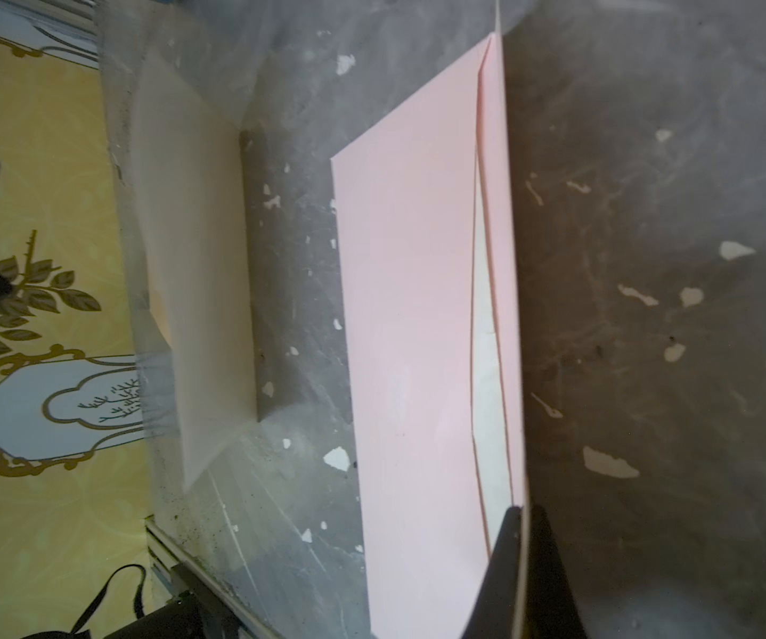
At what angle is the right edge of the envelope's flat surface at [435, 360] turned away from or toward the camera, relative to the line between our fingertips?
36 degrees toward.
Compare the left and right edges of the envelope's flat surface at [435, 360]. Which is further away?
Left.
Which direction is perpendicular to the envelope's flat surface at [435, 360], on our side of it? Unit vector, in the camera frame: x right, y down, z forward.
(-0.84, 0.06, -0.54)
